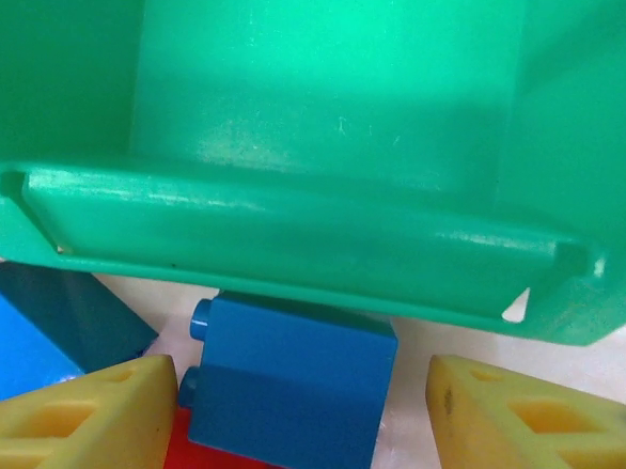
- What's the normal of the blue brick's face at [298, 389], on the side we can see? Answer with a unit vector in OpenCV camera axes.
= x=-0.07, y=0.00, z=-1.00
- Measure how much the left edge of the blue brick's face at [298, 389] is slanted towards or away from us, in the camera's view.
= away by 6°
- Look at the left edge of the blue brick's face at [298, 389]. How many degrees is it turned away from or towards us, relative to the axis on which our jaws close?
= away by 6°
